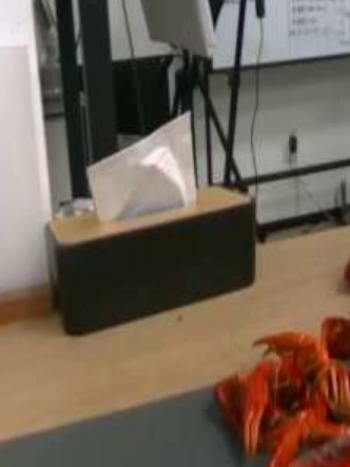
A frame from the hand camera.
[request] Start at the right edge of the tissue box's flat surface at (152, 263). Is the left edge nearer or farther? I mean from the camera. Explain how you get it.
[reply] Normal (right, down, forward): x=0.39, y=0.29, z=-0.88
Result: Nearer.
